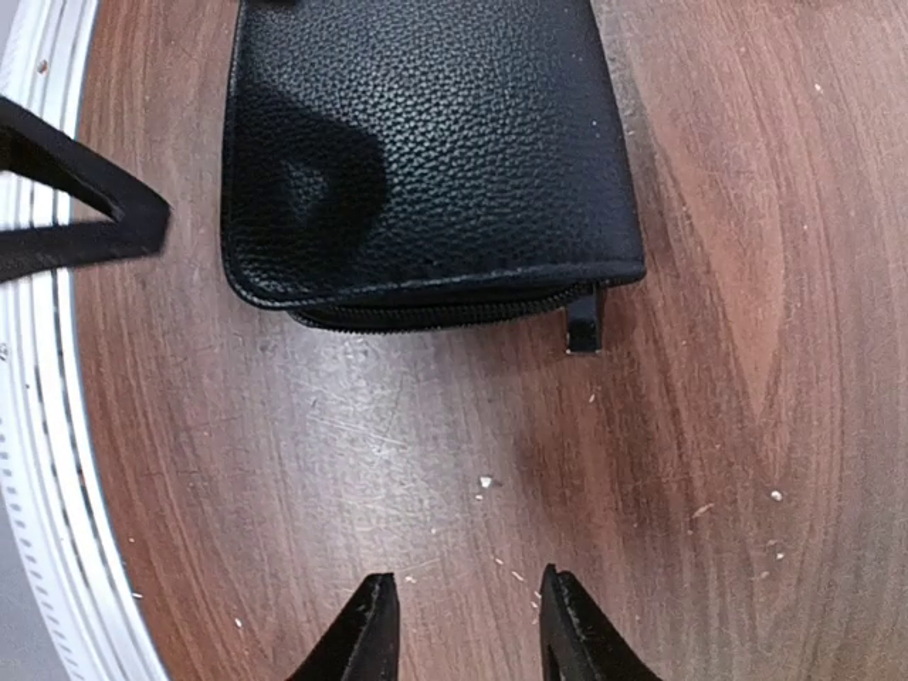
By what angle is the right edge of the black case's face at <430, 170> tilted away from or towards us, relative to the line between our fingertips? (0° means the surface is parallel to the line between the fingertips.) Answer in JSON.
{"direction": "towards", "degrees": 1}
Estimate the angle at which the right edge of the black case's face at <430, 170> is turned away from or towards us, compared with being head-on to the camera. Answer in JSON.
{"direction": "towards", "degrees": 6}
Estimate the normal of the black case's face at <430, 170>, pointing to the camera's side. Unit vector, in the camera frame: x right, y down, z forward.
x=-0.04, y=0.00, z=-1.00
